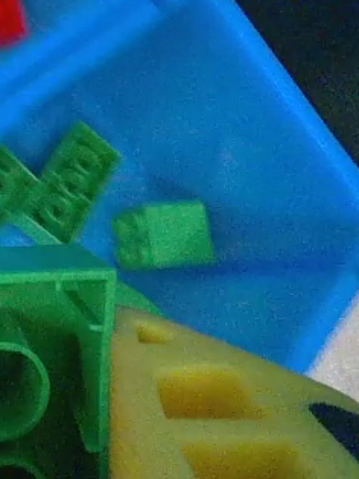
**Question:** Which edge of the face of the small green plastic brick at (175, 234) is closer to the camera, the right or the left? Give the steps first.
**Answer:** Normal (right, down, forward): (0.62, -0.12, -0.78)
Result: Left.

